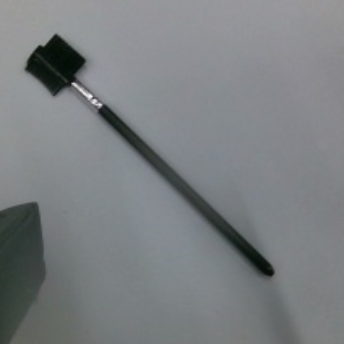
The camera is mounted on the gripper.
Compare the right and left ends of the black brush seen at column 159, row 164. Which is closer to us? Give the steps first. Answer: Ends: left column 38, row 47; right column 272, row 274
Axis, right to left (right, down, forward): [-0.71, -0.68, 0.17]
Result: Right
